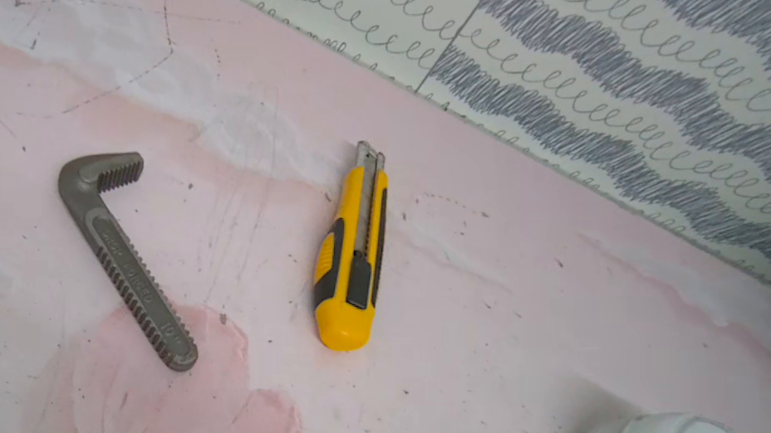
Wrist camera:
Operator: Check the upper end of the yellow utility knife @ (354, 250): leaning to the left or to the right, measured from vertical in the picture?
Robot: Right.
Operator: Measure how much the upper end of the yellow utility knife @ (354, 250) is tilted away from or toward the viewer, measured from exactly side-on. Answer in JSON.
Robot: {"direction": "away", "degrees": 50}
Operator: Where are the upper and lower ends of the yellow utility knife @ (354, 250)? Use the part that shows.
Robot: (373, 142) and (335, 350)
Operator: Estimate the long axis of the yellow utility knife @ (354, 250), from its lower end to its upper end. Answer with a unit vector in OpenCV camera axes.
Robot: [0.07, -0.62, 0.78]
